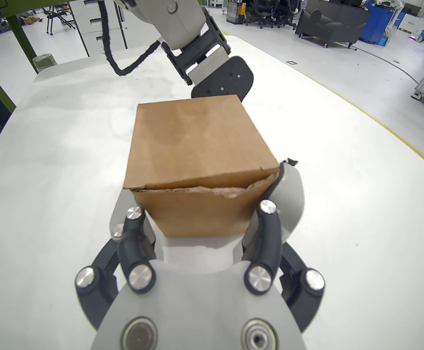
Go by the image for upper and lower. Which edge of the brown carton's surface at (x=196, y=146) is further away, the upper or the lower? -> The upper edge
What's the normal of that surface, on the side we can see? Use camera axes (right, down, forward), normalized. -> [0.00, -0.58, -0.81]
